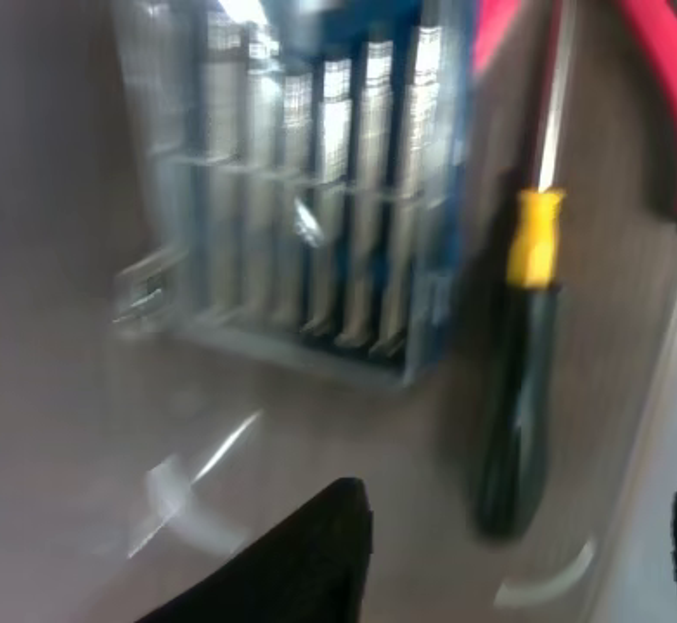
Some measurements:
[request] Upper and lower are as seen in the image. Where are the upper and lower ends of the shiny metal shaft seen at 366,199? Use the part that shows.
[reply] 381,39 and 354,347
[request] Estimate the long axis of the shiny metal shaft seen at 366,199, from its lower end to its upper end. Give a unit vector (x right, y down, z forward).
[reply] (0.06, -0.91, -0.40)
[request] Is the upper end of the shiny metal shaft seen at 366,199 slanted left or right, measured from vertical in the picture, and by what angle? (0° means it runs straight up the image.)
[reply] right by 5 degrees
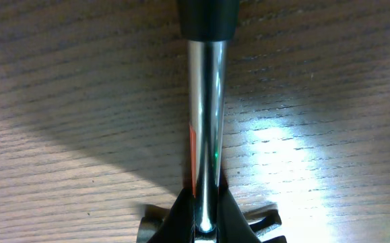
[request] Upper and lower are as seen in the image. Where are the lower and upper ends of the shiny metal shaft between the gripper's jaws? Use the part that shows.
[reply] 205,232 and 207,41
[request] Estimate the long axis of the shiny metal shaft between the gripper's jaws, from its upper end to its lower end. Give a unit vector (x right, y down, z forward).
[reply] (0.02, 0.84, 0.54)
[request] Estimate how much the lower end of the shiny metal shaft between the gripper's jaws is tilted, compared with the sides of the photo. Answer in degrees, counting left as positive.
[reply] 1
